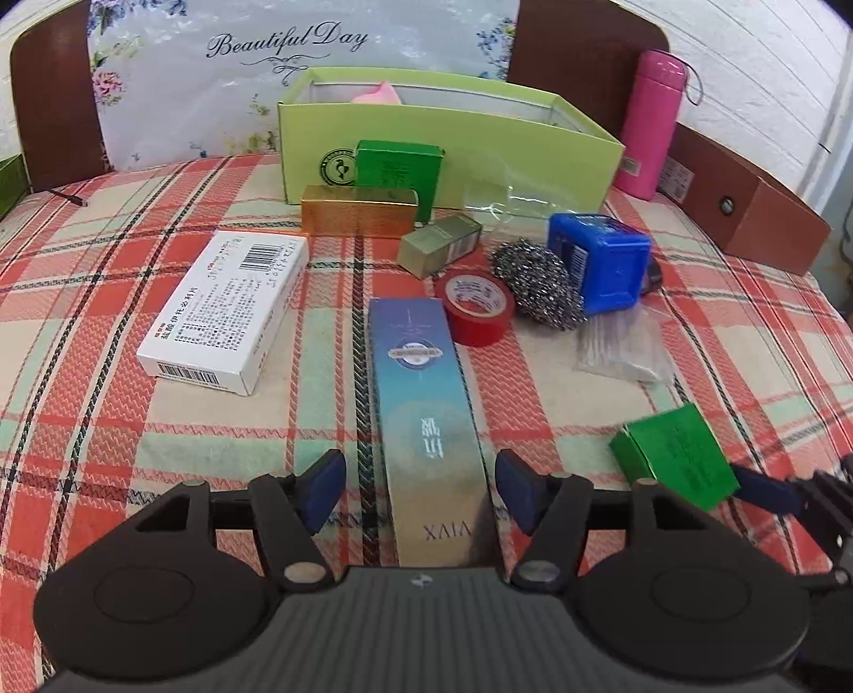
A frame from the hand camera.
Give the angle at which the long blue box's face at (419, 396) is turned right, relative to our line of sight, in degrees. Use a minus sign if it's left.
6

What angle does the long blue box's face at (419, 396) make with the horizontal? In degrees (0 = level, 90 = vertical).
2 degrees

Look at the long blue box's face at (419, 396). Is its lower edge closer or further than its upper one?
closer

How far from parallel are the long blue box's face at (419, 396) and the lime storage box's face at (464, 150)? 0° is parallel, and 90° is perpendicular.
89 degrees

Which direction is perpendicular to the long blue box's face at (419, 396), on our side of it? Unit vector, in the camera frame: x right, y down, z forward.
(0.11, -0.66, -0.74)

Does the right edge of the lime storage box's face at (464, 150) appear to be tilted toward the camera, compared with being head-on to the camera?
no

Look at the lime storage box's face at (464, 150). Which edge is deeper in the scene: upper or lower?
lower

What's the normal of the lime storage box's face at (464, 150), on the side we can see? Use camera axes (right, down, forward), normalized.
(0.10, 0.76, -0.64)

